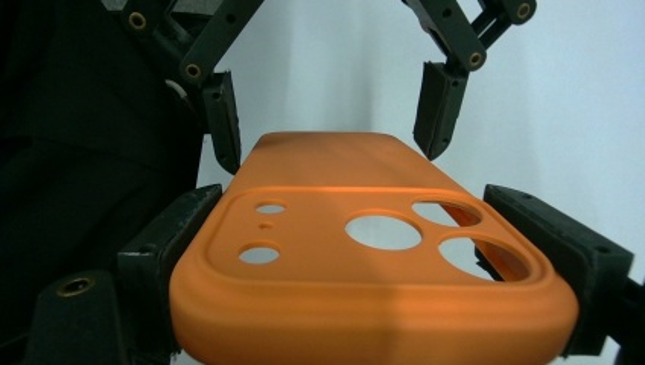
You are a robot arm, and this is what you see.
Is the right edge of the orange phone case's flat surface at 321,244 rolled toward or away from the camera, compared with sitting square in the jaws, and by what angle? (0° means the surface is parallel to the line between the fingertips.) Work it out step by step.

Normal (right, down, forward): x=0.04, y=-0.90, z=-0.44
Line between the fingertips: x=1.00, y=0.01, z=0.01
Result: away by 2°

